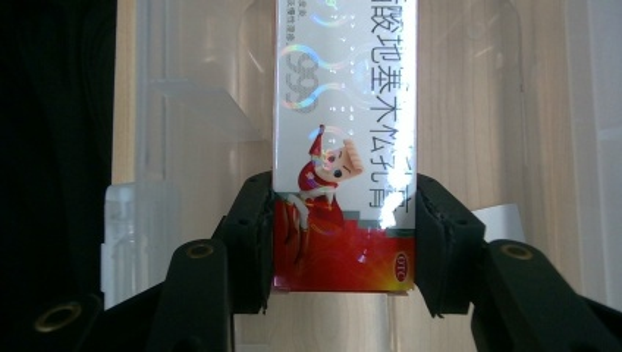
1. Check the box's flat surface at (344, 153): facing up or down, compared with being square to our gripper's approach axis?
Up.
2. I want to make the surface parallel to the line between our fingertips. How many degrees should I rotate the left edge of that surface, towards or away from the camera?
Turn it towards the camera by 2 degrees.
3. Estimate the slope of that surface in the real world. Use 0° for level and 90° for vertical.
3 degrees.
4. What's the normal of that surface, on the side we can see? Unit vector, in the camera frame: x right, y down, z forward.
[-0.03, -0.01, -1.00]
